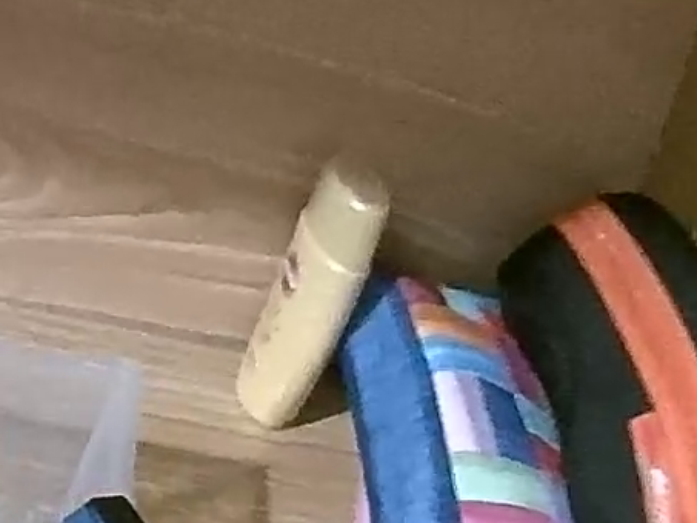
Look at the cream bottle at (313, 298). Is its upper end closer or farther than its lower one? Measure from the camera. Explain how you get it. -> Ends: upper (366, 170); lower (253, 423)
Axis, lower to upper (right, down, forward): x=0.38, y=-0.79, z=-0.47
Result: closer
